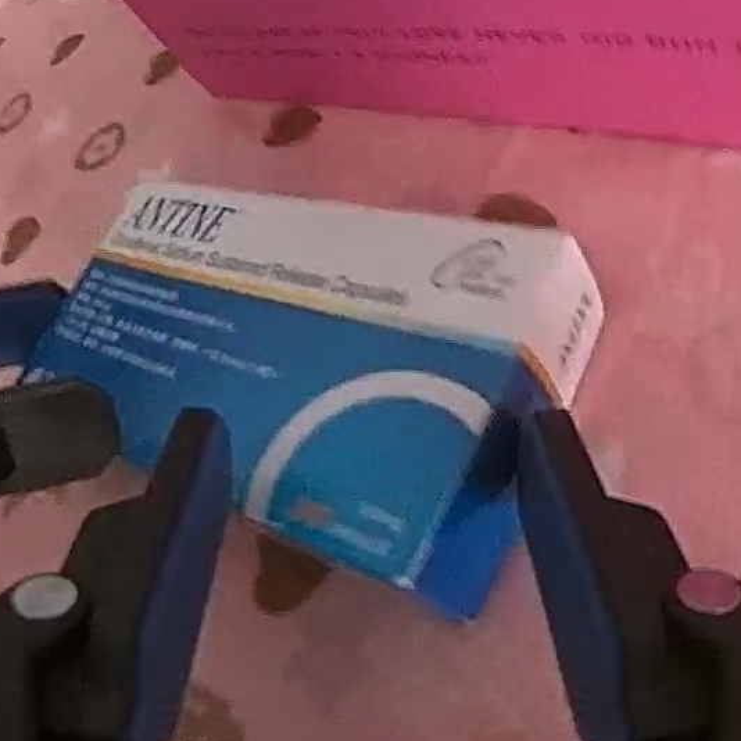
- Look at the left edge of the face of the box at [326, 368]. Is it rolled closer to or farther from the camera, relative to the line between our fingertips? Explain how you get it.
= Normal (right, down, forward): x=-0.43, y=-0.45, z=-0.79
Line between the fingertips: x=1.00, y=0.00, z=0.01
Result: farther from the camera
